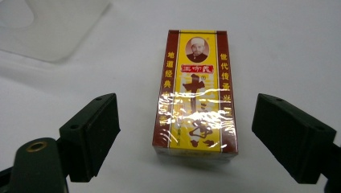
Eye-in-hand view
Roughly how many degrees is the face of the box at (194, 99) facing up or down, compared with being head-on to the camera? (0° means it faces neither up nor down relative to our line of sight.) Up by 28 deg.
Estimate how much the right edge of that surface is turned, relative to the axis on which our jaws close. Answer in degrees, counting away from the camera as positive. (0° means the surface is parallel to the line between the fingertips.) -3
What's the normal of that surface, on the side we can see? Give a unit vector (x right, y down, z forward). (-0.04, -0.48, -0.88)
